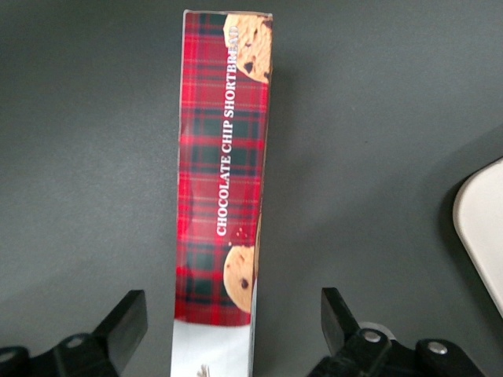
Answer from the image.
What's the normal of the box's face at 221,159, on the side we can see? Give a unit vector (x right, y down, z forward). (0.01, 0.05, -1.00)
